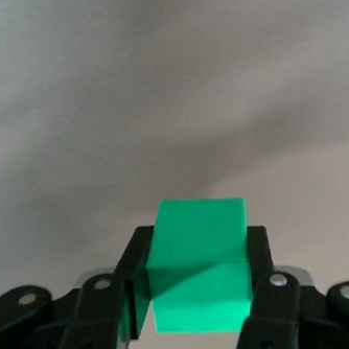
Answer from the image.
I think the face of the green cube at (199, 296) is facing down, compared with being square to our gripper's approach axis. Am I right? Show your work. Normal (right, down, forward): (-0.09, 0.53, -0.84)
Fingers: (0.12, -0.29, 0.95)
Result: yep
